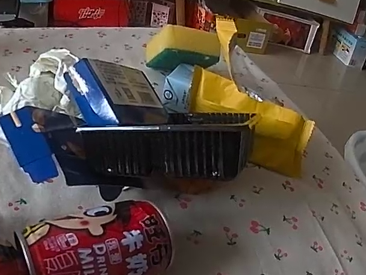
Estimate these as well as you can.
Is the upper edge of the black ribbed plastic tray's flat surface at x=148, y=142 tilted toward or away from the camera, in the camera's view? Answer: toward the camera
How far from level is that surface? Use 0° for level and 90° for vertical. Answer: 78°
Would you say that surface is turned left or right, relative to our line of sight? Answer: left
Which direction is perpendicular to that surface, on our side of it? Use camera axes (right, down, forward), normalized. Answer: (-0.22, 0.33, -0.92)
